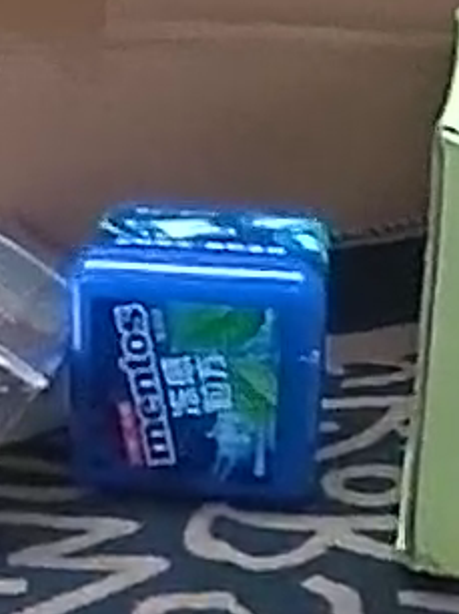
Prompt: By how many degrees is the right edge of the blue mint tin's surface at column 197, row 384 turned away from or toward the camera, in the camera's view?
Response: 5 degrees toward

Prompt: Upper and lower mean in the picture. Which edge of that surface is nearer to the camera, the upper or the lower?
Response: upper

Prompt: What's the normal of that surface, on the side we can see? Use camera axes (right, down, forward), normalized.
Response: (-0.06, 0.25, -0.97)

